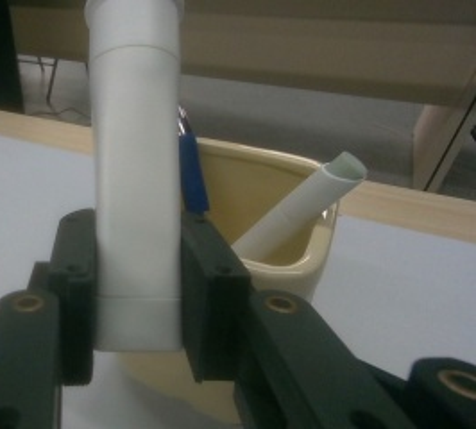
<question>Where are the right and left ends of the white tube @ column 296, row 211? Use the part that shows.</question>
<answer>column 358, row 159 and column 240, row 257</answer>
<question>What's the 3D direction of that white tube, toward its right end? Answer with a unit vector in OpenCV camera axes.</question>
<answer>(0.63, -0.62, -0.47)</answer>
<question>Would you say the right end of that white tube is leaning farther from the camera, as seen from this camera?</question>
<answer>no</answer>
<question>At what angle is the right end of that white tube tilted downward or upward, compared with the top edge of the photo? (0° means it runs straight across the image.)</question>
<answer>up by 40 deg</answer>
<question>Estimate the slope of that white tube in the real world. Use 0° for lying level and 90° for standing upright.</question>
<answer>59 deg</answer>
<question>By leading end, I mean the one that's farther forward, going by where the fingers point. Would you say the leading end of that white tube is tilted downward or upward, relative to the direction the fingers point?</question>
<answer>down</answer>
